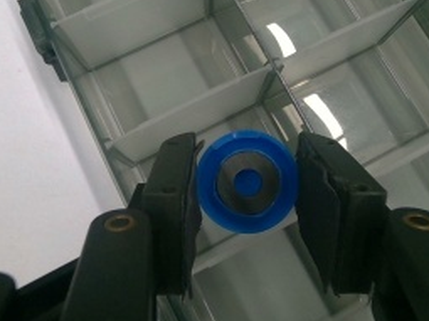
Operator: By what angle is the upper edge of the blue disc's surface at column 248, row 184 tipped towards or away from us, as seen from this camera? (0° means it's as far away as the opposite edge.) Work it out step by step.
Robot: Normal (right, down, forward): [0.00, 0.03, -1.00]
Result: 5 deg towards
